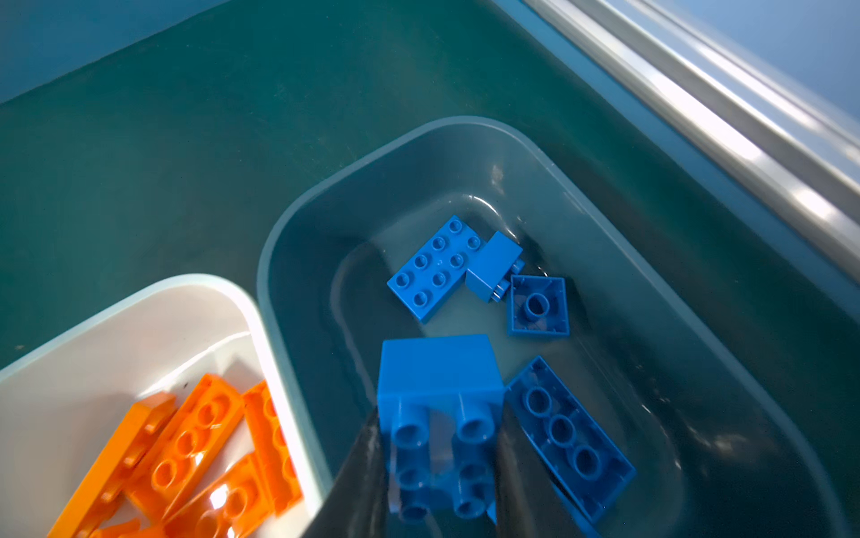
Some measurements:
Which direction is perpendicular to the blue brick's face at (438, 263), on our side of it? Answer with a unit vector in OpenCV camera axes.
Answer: [-0.09, -0.34, -0.94]
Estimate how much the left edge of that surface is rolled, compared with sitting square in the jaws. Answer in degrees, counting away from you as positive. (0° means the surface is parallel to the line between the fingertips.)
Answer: 5
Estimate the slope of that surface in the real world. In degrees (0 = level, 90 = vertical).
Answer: 0°.
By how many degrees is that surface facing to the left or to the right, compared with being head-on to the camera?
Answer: To the left by 4°.
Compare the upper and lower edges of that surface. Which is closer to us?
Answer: The lower edge.
